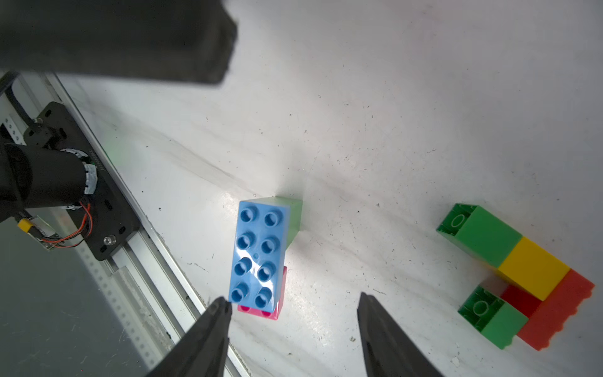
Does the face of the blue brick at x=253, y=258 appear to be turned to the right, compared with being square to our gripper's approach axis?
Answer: No.
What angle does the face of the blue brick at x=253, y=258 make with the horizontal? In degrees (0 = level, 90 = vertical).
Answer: 2 deg.
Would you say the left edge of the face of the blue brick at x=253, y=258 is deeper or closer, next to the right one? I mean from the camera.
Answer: Deeper.
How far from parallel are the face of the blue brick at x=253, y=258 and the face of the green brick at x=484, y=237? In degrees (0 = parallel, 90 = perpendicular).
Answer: 2 deg.
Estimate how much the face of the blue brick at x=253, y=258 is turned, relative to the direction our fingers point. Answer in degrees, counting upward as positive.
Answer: 29
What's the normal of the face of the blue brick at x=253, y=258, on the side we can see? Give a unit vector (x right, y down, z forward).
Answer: (-0.11, -0.04, -0.99)
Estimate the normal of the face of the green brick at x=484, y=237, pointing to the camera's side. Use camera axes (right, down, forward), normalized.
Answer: (-0.13, -0.02, -0.99)
